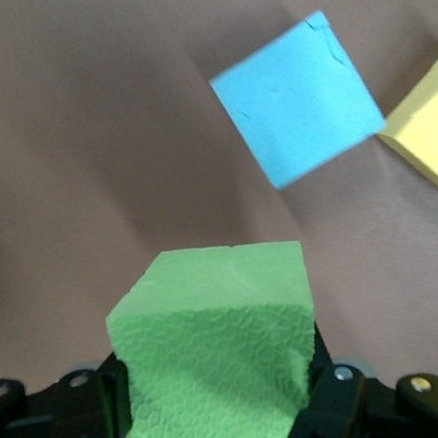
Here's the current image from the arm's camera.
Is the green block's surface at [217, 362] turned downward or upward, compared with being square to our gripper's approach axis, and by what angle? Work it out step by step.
Normal (right, down, forward): [-0.13, 0.23, -0.97]
Fingers: [0.07, -0.20, 0.98]
Result: 1 degree down
